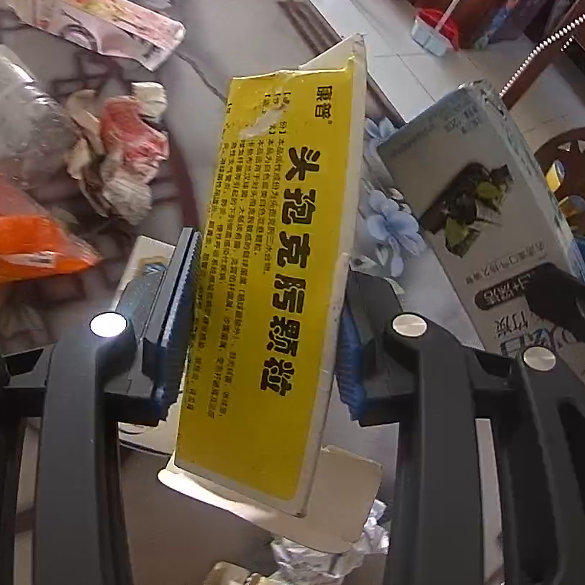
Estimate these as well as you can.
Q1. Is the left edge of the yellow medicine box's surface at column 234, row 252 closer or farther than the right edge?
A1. farther

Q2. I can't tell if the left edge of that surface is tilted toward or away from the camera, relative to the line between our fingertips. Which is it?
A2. away

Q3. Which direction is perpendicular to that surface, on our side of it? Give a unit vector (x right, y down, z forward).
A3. x=-0.46, y=0.01, z=-0.89

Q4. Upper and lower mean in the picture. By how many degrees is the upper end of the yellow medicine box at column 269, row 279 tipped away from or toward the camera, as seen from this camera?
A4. toward by 5 deg

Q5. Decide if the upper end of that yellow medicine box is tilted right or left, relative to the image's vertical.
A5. right

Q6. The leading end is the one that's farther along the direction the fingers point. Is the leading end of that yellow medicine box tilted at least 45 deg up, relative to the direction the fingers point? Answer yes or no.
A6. yes

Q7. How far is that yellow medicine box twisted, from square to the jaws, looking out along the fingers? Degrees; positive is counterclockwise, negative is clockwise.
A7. -9

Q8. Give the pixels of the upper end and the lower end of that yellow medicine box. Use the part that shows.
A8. column 299, row 48 and column 233, row 504

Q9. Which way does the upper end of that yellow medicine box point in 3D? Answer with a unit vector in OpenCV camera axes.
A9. x=0.13, y=-0.99, z=-0.09

